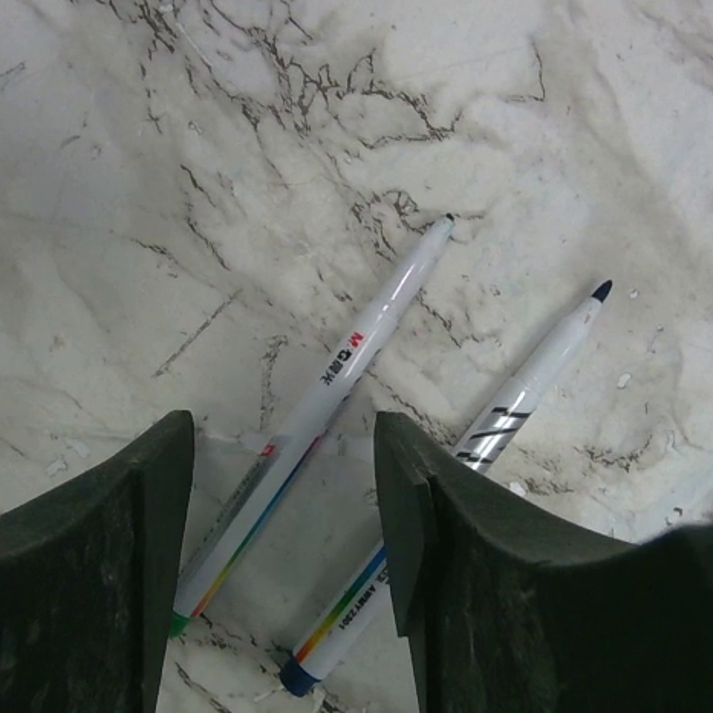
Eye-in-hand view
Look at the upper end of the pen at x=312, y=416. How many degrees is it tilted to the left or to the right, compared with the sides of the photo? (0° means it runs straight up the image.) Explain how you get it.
Ends: upper x=450, y=216; lower x=163, y=630
Result: to the right by 35°
